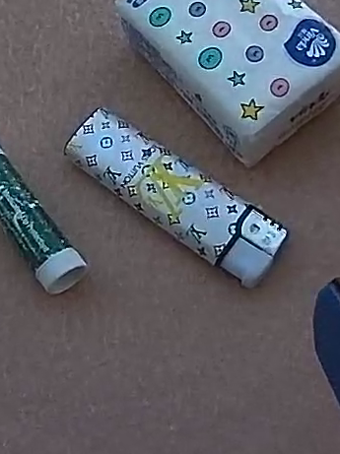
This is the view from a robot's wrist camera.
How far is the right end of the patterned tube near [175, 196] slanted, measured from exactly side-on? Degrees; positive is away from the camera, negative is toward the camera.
-17

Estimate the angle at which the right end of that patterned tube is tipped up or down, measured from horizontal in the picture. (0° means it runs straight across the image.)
36 degrees down.

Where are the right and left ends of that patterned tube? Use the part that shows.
[272, 265] and [78, 126]

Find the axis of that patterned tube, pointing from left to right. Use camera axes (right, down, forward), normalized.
[0.77, 0.58, -0.26]

